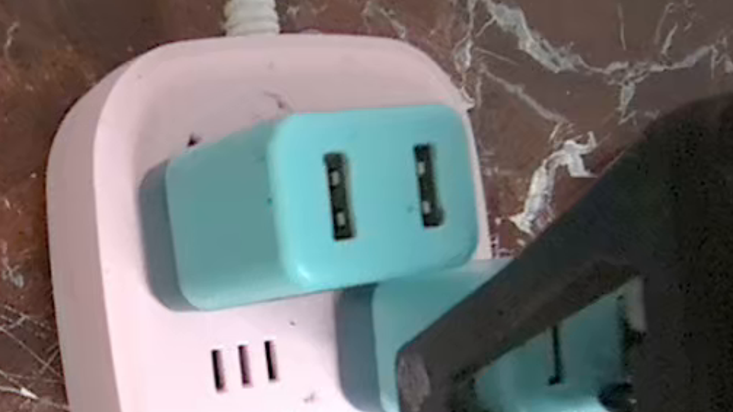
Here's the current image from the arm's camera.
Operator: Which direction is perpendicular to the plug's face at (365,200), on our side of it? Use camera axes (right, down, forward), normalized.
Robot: [0.66, -0.09, -0.75]
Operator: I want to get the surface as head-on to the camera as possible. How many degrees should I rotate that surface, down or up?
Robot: turn it down by 7 degrees
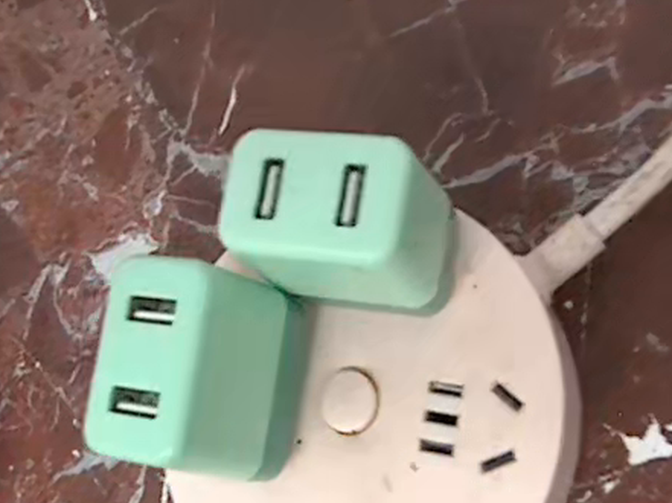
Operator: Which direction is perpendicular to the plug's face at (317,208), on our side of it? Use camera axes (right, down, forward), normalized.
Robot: [-0.33, -0.27, -0.91]
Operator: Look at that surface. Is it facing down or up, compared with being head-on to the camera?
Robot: up
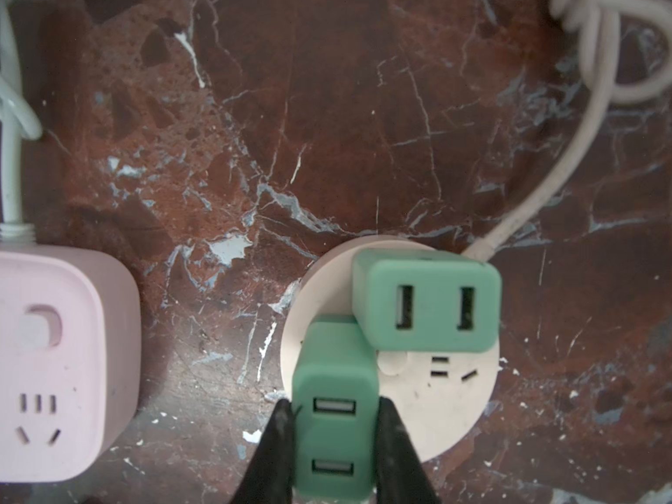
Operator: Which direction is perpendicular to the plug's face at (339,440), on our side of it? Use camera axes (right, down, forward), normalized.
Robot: [0.02, 0.08, -1.00]
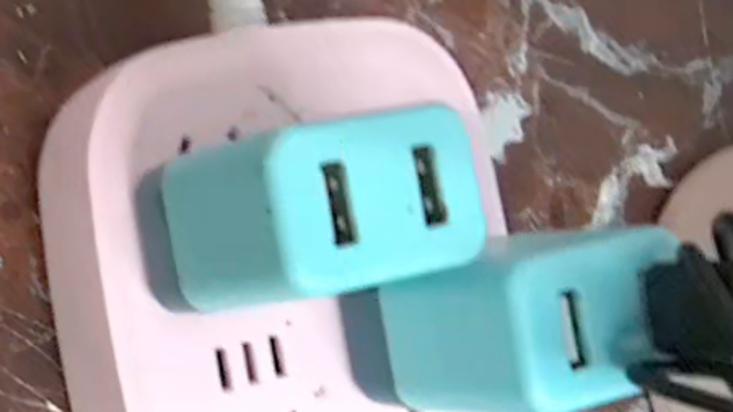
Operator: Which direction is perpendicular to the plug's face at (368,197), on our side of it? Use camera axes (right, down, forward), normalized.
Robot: [0.62, -0.11, -0.77]
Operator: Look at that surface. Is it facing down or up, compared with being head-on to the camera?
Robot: up
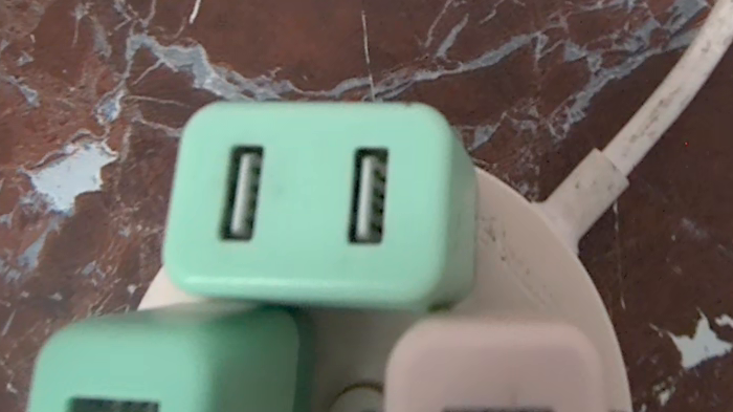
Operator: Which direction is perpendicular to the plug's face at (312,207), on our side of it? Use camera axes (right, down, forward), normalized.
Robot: [-0.25, -0.12, -0.96]
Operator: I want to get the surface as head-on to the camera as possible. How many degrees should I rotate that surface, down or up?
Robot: turn it down by 7 degrees
